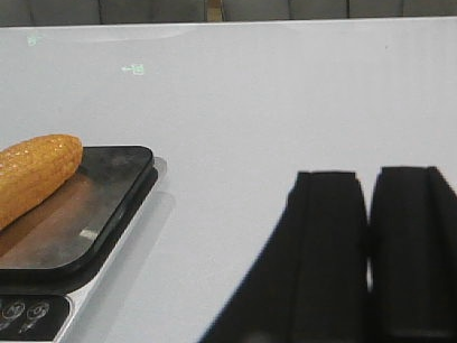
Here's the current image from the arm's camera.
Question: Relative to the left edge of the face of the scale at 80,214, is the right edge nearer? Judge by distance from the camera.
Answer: yes

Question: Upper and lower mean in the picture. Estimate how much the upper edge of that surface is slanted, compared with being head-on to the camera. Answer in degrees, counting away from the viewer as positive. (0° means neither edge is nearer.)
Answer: 56

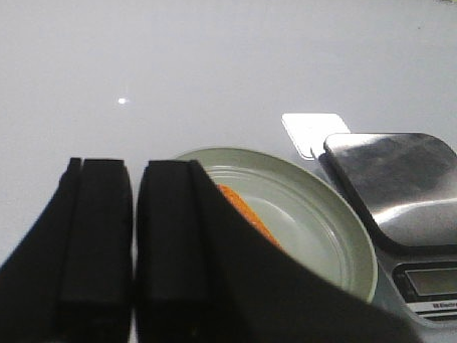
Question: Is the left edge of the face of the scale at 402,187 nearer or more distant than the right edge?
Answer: nearer

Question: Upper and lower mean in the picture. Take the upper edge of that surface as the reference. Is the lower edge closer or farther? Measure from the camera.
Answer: closer

